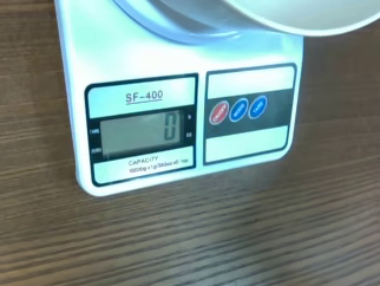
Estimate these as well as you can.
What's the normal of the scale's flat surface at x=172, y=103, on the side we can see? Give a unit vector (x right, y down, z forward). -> (0.54, 0.19, -0.82)
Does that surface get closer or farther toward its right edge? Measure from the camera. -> farther
